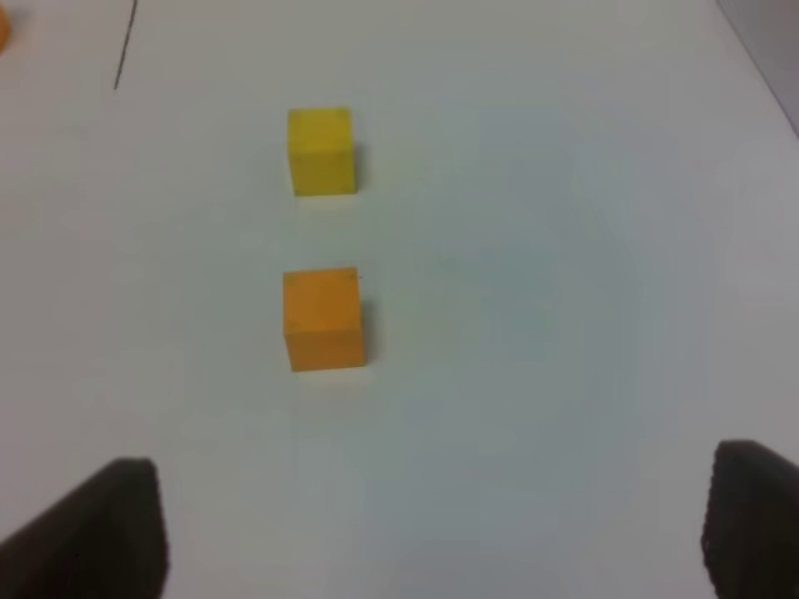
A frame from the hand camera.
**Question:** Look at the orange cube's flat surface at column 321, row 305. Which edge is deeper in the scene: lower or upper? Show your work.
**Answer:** Normal (right, down, forward): (0.00, -0.59, -0.80)
Result: upper

